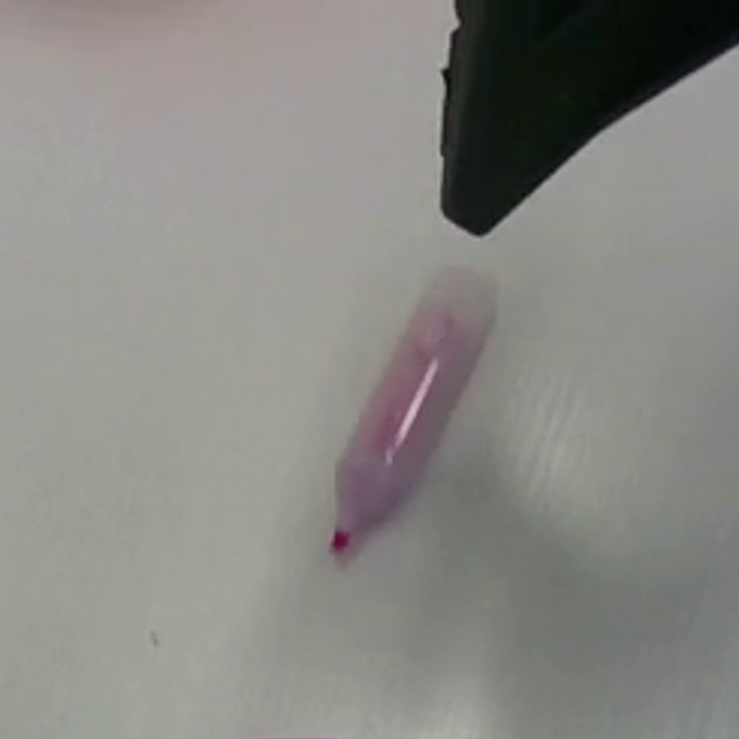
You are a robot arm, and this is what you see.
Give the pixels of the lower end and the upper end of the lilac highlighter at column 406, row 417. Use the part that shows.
column 335, row 553 and column 481, row 272
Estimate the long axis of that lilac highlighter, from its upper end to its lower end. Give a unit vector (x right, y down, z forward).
x=-0.42, y=0.76, z=-0.49
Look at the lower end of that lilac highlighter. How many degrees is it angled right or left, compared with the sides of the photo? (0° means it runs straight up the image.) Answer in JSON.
{"direction": "left", "degrees": 27}
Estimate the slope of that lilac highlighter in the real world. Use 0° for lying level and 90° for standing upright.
3 degrees
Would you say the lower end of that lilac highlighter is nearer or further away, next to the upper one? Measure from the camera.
nearer
